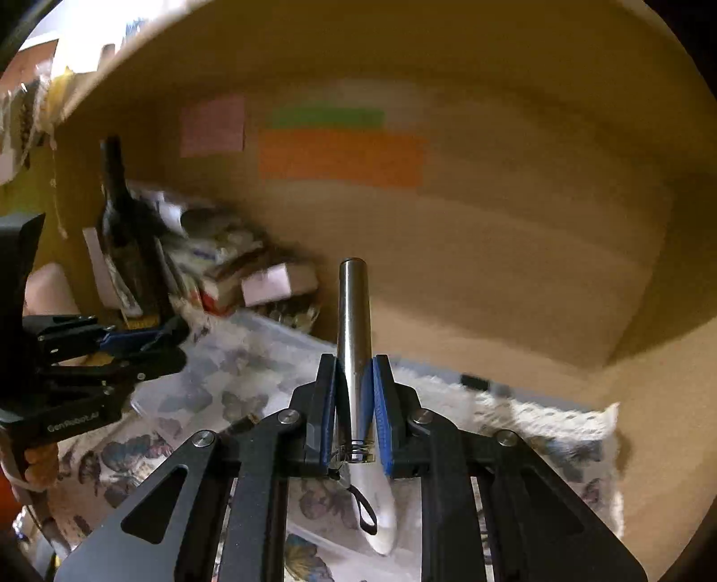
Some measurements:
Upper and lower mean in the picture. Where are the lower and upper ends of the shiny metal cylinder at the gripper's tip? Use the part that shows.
(353, 462) and (354, 258)
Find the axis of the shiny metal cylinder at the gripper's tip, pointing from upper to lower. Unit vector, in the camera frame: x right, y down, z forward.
(0.01, 0.76, -0.65)
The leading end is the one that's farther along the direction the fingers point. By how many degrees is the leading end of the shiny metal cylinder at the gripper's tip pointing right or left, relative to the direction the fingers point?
1 deg right
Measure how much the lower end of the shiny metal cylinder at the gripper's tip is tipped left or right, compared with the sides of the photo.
0 deg
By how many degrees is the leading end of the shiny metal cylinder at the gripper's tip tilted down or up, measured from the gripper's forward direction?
36 deg up
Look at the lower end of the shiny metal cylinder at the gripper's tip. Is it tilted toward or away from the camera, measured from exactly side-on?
toward
